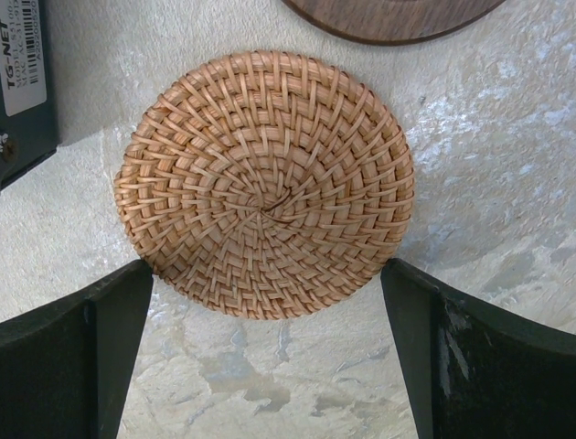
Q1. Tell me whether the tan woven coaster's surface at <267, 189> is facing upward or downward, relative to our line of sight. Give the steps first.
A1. Normal (right, down, forward): (0.02, 0.43, -0.90)
Result: Down.

